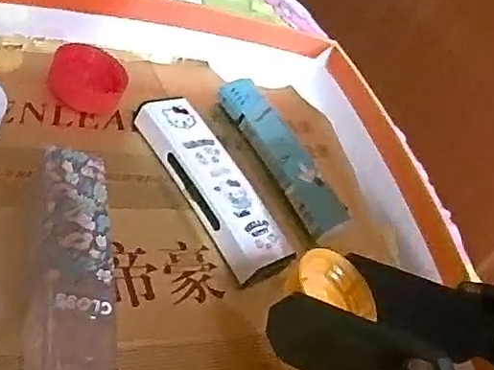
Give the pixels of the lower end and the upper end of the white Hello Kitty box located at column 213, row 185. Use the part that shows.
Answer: column 269, row 278 and column 152, row 95
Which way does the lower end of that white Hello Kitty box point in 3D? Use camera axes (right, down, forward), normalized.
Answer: (0.54, 0.77, -0.33)
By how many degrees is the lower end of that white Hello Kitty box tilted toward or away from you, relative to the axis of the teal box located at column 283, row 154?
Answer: 0°
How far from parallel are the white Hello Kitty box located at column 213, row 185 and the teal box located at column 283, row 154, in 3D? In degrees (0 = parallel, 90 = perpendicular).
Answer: 1°
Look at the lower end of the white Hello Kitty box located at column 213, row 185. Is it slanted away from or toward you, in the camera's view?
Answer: toward
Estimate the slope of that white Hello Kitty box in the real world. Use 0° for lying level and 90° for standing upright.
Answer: 1°
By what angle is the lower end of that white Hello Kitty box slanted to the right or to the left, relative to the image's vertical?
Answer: 33° right
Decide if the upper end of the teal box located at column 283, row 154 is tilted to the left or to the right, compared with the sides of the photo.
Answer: left
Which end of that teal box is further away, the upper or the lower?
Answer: upper
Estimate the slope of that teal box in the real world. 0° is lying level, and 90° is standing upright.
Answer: 1°
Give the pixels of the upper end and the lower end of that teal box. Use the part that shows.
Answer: column 228, row 80 and column 333, row 232
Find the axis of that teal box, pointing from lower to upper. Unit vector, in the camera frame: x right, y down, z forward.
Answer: (-0.53, -0.78, 0.34)
